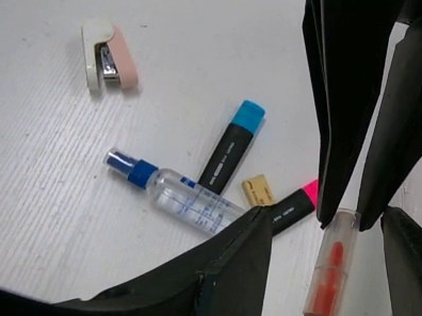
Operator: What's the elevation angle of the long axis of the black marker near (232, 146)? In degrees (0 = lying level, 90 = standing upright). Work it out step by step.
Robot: Ends: upper (255, 104); lower (208, 189)
Axis, lower to upper (right, down, forward): (0.46, -0.83, 0.32)
Up: (0.13, -0.36, -0.92)
Result: 4 deg.
